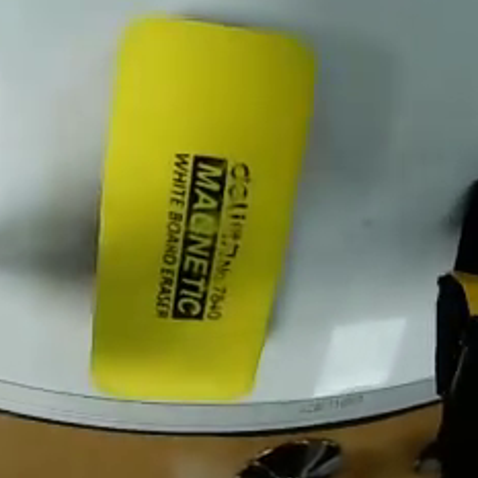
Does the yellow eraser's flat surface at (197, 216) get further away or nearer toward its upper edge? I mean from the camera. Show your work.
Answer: Normal (right, down, forward): [0.19, 0.38, -0.91]
Result: nearer
